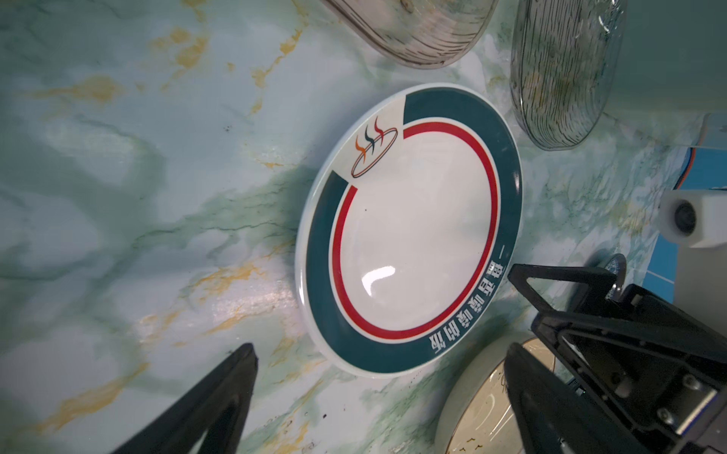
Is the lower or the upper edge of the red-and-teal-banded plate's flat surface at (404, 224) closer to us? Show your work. Normal (right, down, forward): (0.48, 0.30, -0.83)
Result: the upper edge
